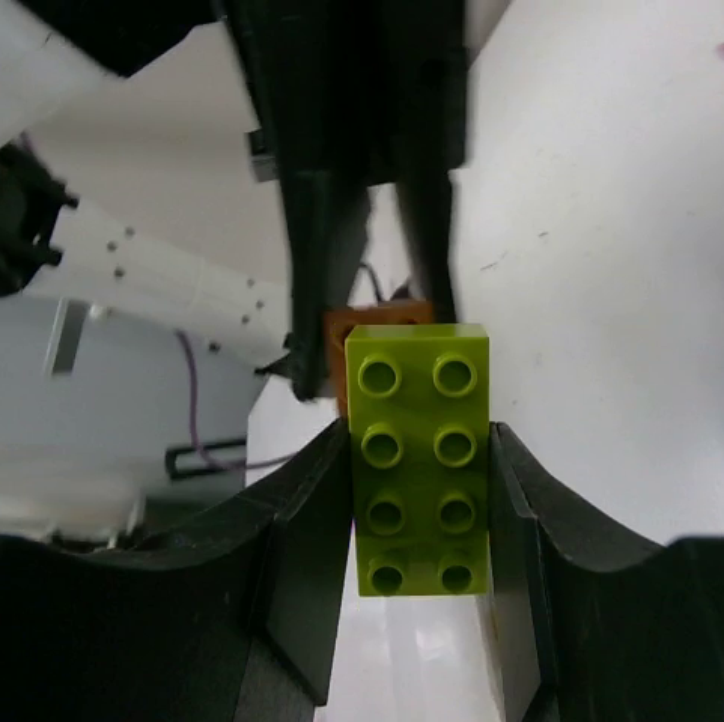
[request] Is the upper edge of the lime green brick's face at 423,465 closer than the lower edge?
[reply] yes
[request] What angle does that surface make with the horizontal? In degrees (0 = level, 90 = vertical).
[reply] 65°
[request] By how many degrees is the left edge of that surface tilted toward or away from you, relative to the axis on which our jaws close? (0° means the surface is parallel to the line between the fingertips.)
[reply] 3° toward me
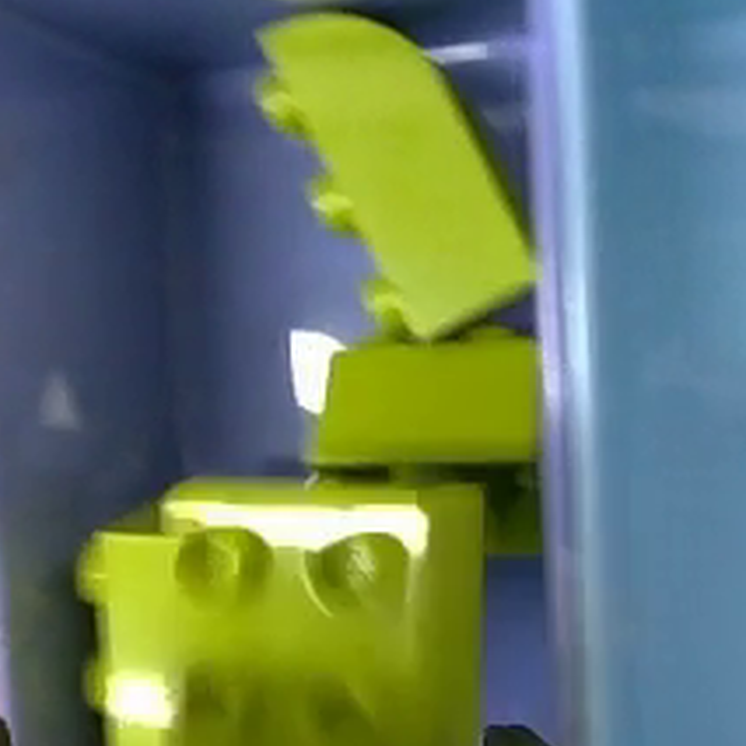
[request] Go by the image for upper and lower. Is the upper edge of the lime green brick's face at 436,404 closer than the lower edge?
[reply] no
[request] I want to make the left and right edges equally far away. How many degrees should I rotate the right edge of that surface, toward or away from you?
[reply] turn it 13° away from me
